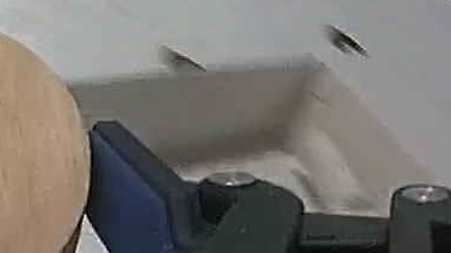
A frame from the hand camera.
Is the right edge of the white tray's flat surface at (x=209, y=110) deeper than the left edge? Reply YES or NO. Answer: YES
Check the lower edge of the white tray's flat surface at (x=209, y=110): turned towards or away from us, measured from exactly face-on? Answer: away from us
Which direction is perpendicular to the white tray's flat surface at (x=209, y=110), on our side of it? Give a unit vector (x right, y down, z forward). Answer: [0.64, 0.55, -0.55]
